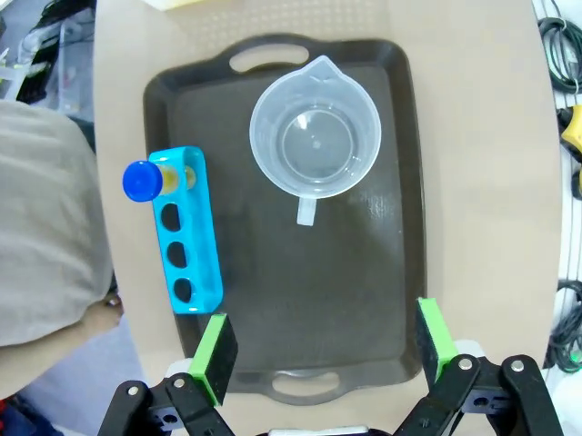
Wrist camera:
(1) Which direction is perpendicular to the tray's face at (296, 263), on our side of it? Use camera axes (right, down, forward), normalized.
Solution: (-0.10, 0.15, -0.98)
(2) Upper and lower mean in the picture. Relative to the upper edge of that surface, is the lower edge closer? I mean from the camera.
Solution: no
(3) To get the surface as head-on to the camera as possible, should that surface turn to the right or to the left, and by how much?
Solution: turn it right by 5°
